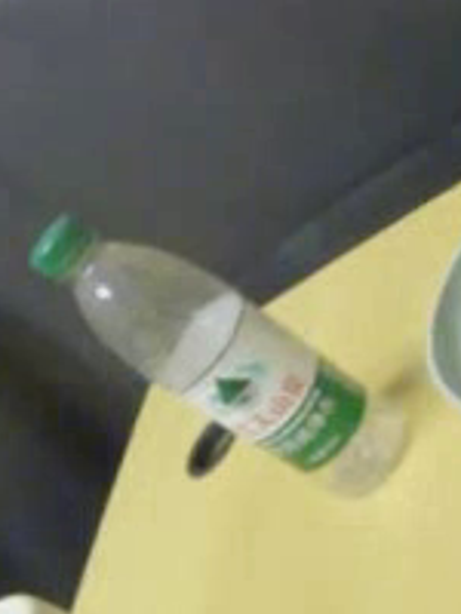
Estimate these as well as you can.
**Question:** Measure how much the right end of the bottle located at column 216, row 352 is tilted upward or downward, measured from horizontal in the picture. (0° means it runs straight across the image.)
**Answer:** 35° down.

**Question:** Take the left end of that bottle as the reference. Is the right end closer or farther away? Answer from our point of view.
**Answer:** Farther away.

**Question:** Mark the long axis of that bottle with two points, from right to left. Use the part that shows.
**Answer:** column 389, row 472 and column 45, row 230

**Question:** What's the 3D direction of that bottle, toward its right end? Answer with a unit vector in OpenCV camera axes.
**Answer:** x=0.75, y=0.62, z=0.24

